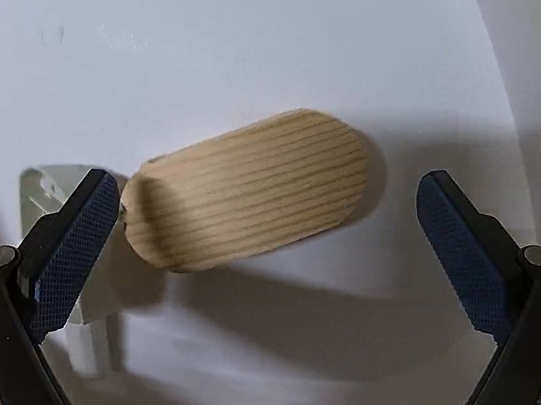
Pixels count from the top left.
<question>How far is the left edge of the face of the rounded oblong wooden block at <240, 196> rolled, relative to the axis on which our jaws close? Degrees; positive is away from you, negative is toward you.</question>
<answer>0</answer>
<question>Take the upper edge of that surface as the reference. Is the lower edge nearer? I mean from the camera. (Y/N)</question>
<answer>N</answer>
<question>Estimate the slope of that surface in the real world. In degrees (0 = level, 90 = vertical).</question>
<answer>0 deg.</answer>
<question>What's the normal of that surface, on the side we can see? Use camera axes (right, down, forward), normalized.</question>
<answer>(0.01, 0.25, -0.97)</answer>
